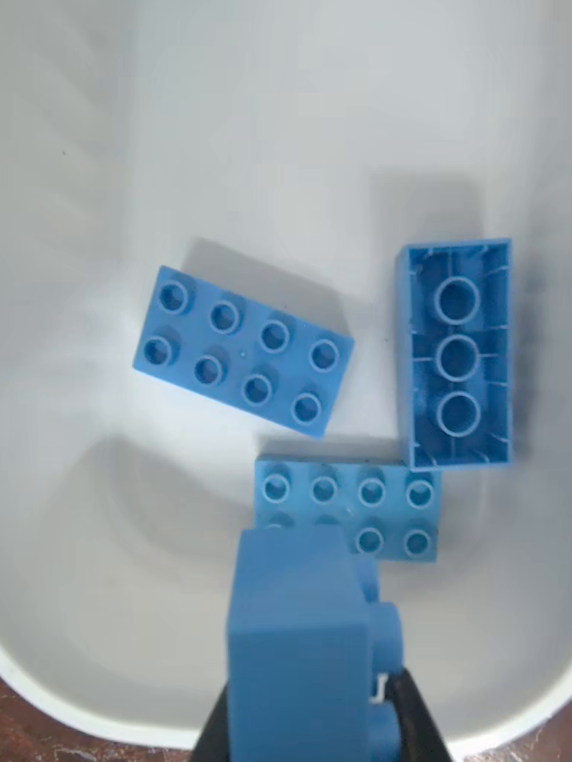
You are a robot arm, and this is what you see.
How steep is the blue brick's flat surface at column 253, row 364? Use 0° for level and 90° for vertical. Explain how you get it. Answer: Normal (right, down, forward): x=-0.10, y=0.07, z=-0.99
Up: x=-0.09, y=0.07, z=-0.99
Result: 0 deg
